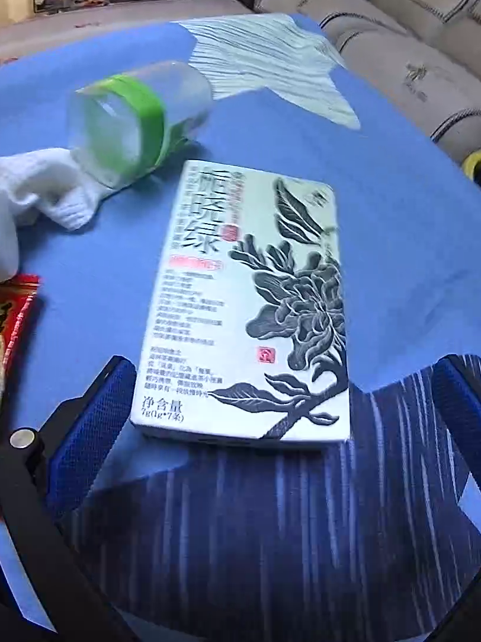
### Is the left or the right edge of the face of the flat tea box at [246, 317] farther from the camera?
the right edge

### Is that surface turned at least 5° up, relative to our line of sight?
yes

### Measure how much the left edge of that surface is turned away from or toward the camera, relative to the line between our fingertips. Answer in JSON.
{"direction": "toward", "degrees": 14}

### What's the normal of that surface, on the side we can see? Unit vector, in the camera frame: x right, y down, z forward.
(0.16, -0.39, -0.91)

